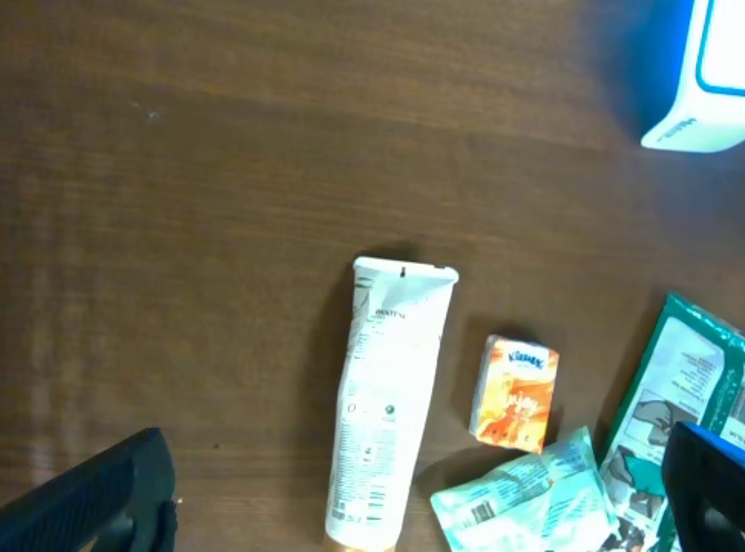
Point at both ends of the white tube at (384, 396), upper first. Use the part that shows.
(406, 261) and (359, 549)
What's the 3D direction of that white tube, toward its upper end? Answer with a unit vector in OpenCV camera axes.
x=0.17, y=-0.97, z=0.19
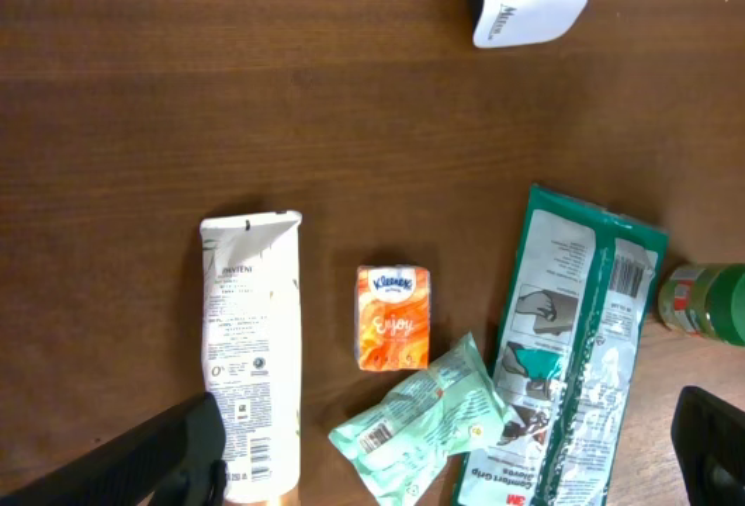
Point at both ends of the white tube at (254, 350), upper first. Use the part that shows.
(244, 212) and (265, 500)
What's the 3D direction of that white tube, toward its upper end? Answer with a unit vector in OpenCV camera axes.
x=-0.10, y=-0.99, z=0.13
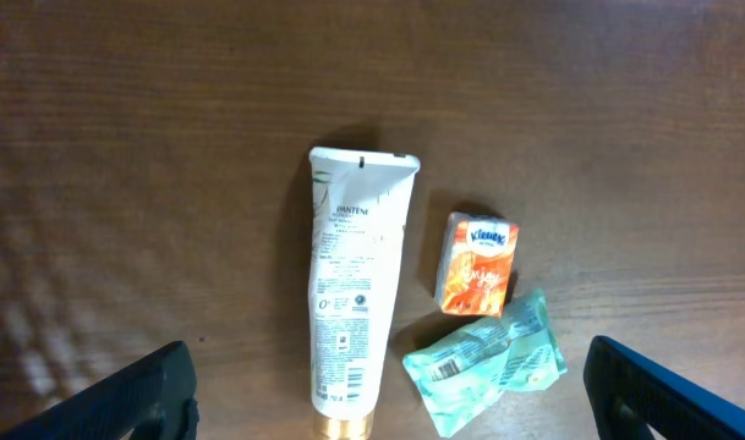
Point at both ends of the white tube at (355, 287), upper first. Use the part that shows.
(365, 151) and (343, 438)
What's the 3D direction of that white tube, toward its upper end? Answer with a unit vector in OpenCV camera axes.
x=0.08, y=-0.99, z=-0.11
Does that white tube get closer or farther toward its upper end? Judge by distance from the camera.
closer
